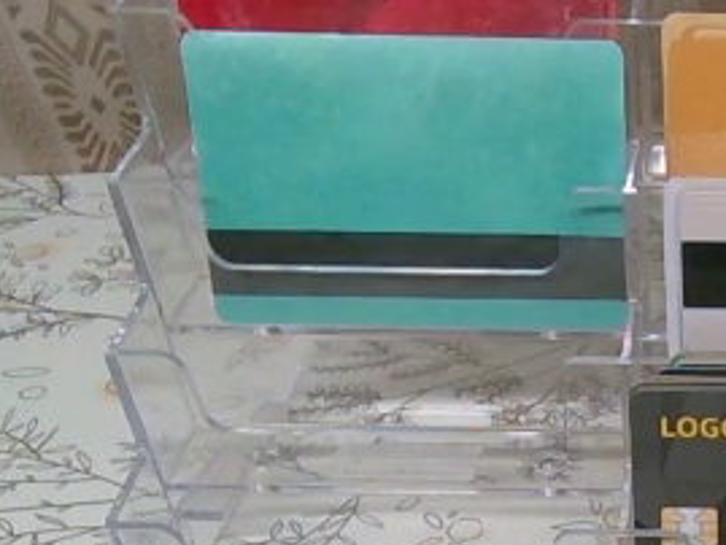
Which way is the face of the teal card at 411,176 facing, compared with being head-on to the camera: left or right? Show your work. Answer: Normal (right, down, forward): [-0.35, 0.03, -0.94]
Result: left
